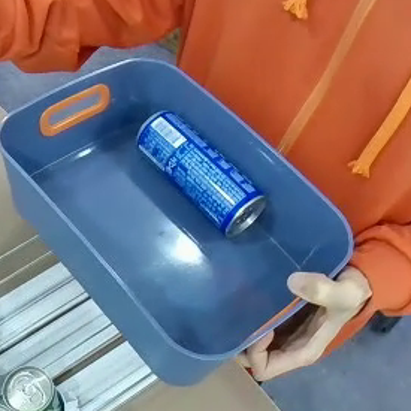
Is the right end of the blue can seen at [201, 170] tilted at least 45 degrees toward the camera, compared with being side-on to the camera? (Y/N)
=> N
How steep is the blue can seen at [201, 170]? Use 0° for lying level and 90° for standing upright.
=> 2 degrees.
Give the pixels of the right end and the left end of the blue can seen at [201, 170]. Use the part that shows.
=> [252, 222] and [148, 119]
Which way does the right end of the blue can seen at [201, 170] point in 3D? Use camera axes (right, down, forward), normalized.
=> (0.65, 0.68, -0.33)
